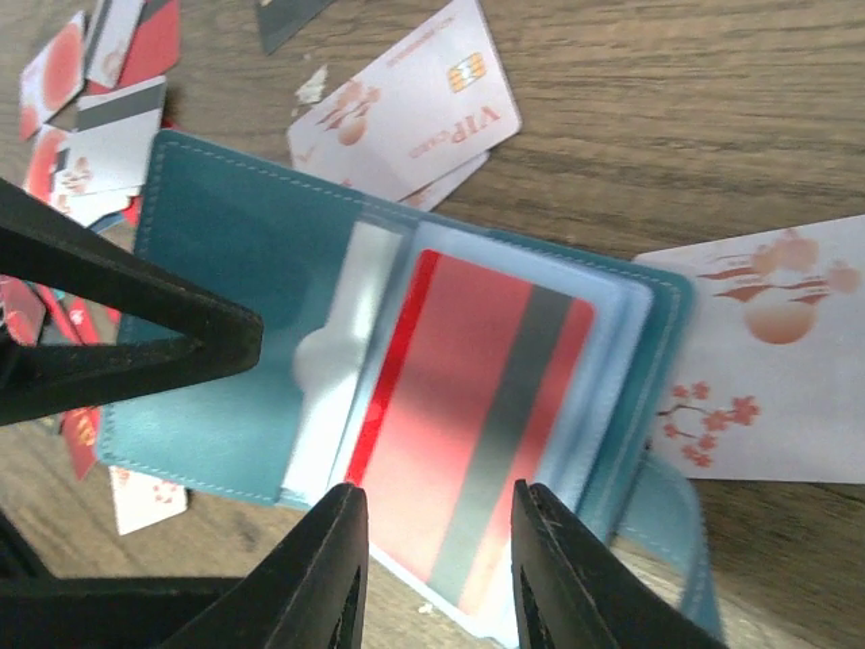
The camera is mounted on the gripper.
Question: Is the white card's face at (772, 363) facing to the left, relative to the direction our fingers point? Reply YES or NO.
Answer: YES

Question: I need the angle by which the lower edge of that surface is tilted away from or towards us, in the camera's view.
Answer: Towards us by 2 degrees

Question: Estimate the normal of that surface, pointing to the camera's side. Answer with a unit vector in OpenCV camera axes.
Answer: [-0.53, -0.09, -0.84]

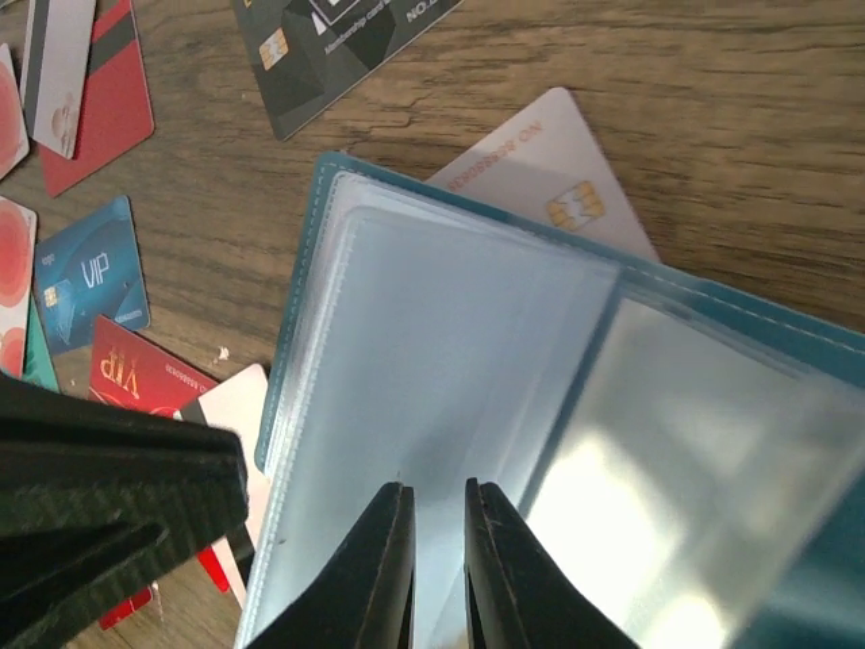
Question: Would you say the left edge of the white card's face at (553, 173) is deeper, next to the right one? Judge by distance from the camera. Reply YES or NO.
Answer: YES

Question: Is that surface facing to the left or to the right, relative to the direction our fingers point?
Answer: To the left

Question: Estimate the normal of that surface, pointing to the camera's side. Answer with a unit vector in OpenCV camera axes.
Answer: [-0.51, 0.08, -0.86]

